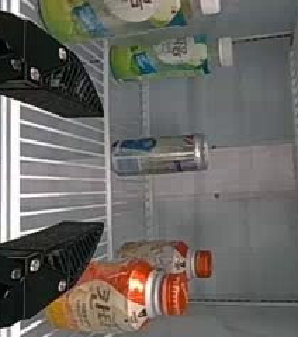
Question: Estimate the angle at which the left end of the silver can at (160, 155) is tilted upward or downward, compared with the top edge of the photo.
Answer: Downward by 4°

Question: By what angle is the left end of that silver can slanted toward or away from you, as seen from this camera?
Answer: Away from me by 18°

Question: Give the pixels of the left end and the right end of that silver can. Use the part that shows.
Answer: (112, 159) and (207, 152)

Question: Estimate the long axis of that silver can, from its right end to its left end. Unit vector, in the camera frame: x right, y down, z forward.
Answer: (-0.94, 0.06, 0.34)

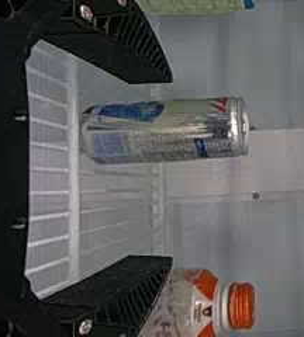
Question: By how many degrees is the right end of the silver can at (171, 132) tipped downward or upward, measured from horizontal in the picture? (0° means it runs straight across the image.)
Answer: Upward by 3°

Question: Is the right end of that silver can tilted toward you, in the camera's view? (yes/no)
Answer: Yes

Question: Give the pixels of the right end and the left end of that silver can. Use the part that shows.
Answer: (248, 128) and (80, 136)

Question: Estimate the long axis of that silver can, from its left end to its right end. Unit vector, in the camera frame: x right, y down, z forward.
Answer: (0.92, -0.05, -0.38)

